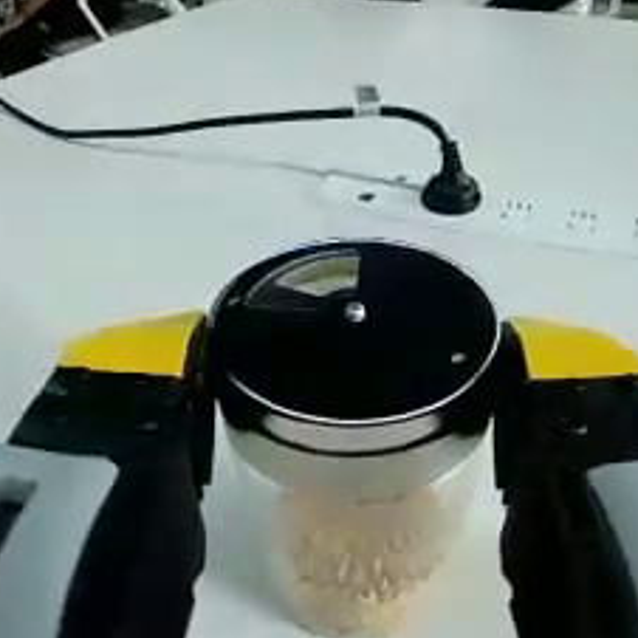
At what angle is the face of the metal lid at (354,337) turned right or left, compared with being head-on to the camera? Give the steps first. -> Normal (right, down, forward): x=-0.05, y=-0.74, z=-0.67
Result: Left by 2 degrees.
